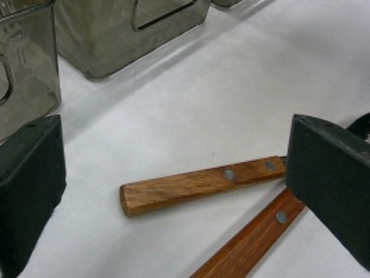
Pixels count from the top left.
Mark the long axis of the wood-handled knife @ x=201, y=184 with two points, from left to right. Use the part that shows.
x=120, y=202 and x=286, y=165
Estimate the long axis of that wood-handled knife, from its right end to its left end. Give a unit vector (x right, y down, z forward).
(-0.92, 0.17, -0.34)
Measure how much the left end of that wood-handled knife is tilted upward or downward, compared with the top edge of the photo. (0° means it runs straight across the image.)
down by 13°
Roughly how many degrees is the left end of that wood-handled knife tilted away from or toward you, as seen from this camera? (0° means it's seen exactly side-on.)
toward by 23°
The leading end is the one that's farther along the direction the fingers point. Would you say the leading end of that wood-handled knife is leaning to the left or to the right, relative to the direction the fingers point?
right
